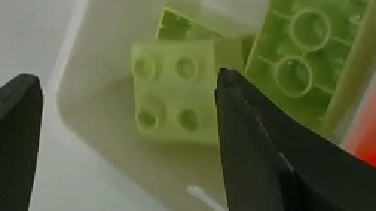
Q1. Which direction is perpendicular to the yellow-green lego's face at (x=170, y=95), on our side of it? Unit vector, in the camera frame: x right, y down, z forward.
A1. x=-0.55, y=0.13, z=-0.83

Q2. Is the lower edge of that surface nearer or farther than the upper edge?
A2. Farther

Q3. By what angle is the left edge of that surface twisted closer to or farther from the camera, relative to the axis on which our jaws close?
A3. Farther from the camera by 37°

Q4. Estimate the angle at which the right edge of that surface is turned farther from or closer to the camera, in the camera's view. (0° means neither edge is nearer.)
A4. Closer to the camera by 35°

